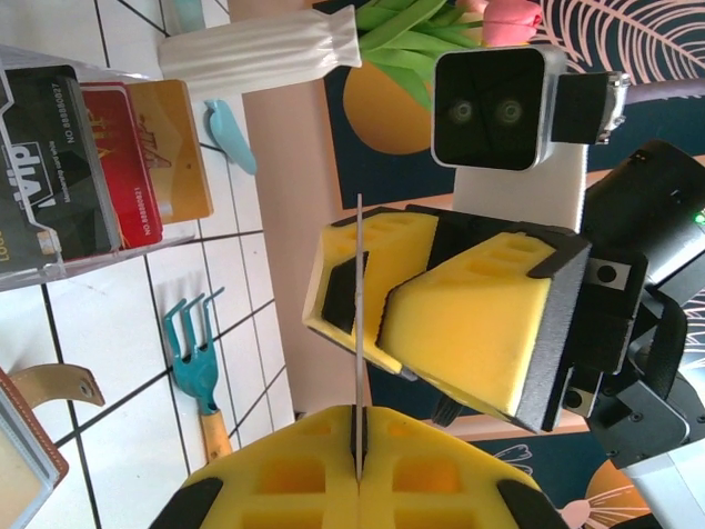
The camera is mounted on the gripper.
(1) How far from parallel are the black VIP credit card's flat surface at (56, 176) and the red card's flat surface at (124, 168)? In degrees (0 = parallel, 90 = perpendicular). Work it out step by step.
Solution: Normal (right, down, forward): x=0.31, y=0.15, z=-0.94
Other normal: x=0.64, y=0.06, z=-0.77
Result: 22 degrees
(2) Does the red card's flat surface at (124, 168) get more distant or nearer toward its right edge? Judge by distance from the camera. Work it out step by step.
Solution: Normal (right, down, forward): x=0.64, y=0.06, z=-0.77
Result: more distant
